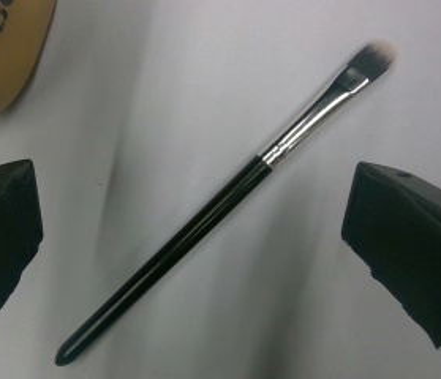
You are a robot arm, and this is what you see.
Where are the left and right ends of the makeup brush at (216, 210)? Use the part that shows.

(56, 364) and (388, 43)

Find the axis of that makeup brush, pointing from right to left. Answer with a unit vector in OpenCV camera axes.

x=-0.71, y=0.70, z=0.02

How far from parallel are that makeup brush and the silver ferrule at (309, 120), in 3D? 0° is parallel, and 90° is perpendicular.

2°

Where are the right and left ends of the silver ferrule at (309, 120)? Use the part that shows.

(359, 73) and (265, 162)

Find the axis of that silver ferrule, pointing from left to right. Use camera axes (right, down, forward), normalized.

x=0.72, y=-0.70, z=-0.05

